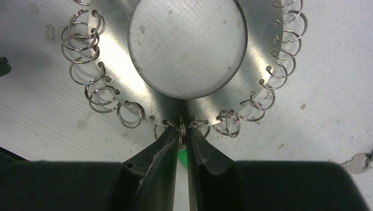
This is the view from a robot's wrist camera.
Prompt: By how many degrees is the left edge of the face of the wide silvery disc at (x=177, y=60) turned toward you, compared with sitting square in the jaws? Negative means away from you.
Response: 6

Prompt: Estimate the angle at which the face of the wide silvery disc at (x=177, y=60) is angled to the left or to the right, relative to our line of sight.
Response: To the right by 4°.

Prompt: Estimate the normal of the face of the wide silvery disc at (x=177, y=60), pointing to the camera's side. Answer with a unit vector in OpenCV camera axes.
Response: [0.11, 0.35, -0.93]

